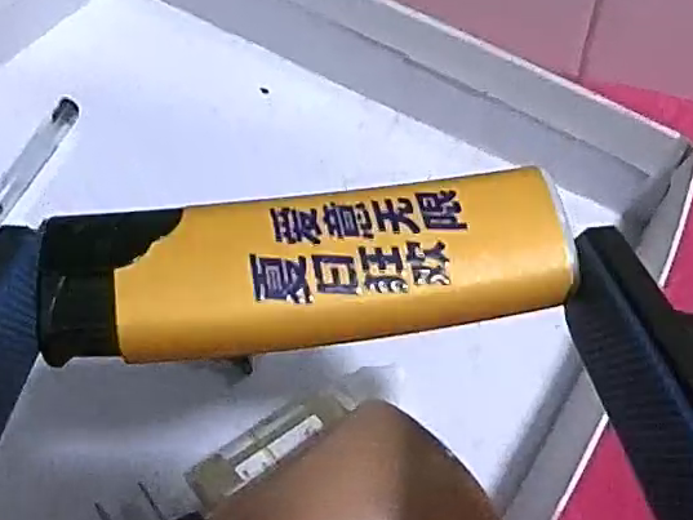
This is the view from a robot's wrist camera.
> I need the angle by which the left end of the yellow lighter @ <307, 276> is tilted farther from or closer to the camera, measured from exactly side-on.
5° closer
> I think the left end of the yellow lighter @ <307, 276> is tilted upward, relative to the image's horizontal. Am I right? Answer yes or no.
no
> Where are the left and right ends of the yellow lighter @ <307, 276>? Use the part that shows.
<42, 304> and <569, 229>
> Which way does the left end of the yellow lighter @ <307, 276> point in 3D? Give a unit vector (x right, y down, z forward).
(-0.98, 0.15, -0.12)
